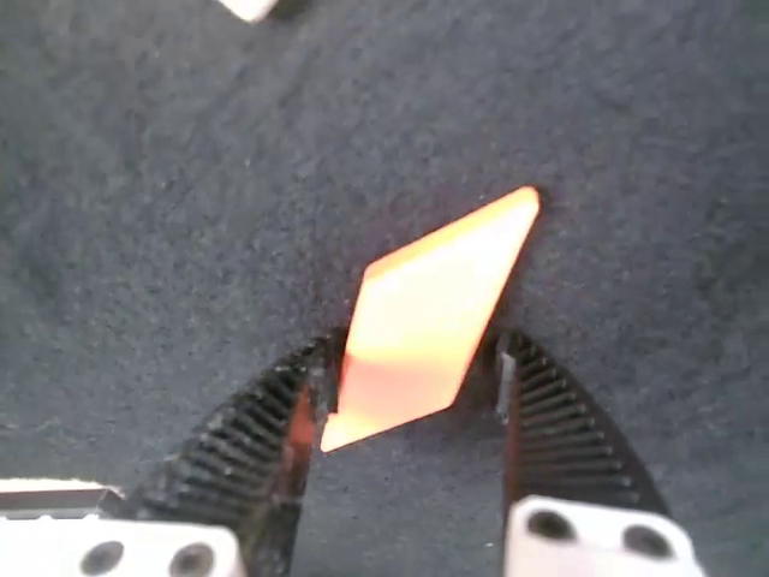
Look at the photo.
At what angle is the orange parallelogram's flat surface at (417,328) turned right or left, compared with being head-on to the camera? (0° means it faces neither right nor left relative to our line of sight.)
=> 0 degrees
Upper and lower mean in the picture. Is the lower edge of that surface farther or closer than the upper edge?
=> farther
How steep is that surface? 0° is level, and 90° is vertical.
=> 1 degree
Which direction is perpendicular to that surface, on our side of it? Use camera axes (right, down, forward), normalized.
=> (-0.05, 0.54, -0.84)
